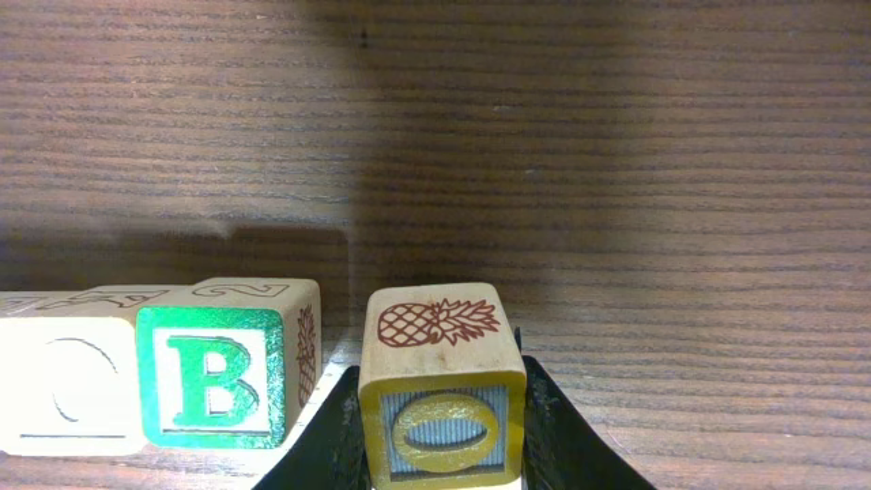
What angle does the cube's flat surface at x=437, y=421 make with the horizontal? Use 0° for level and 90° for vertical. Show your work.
Normal (right, down, forward): x=0.07, y=0.29, z=-0.95
Up: x=0.01, y=0.12, z=-0.99
Result: 11 degrees.
